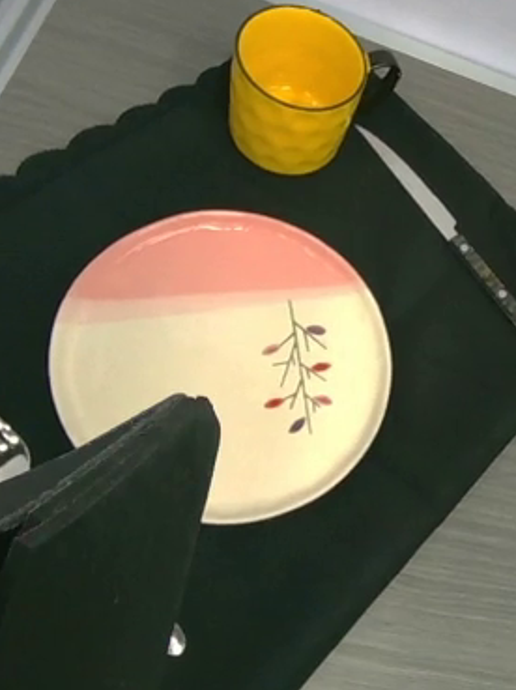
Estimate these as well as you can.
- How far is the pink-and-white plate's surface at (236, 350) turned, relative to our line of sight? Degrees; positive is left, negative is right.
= -5
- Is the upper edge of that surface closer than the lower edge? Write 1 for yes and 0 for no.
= 0
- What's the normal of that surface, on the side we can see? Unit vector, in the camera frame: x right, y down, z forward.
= (0.10, -0.36, -0.93)
